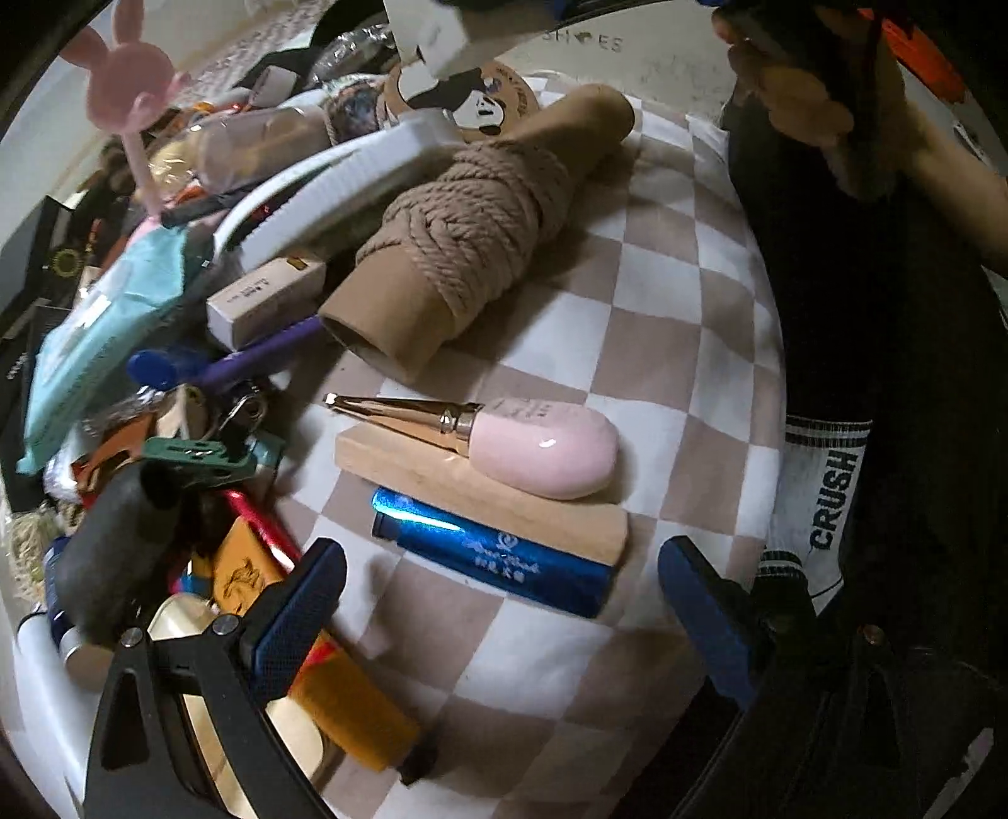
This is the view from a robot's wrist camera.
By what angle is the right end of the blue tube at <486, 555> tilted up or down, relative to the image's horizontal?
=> 22 degrees down.
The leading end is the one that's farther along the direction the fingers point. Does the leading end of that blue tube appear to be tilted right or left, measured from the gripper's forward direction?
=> Left.
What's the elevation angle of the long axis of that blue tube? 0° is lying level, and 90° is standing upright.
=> 2 degrees.
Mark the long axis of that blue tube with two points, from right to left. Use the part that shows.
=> <606, 599> and <370, 503>
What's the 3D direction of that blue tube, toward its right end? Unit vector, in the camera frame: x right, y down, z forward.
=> [0.92, 0.31, -0.21]
